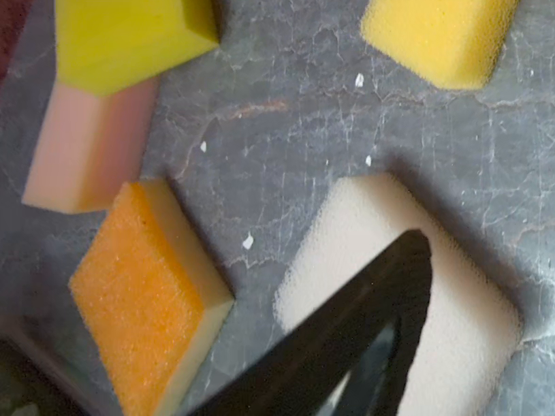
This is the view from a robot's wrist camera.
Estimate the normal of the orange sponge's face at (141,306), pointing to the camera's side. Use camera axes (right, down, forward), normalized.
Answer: (-0.84, 0.06, -0.55)
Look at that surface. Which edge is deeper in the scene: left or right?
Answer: the left edge
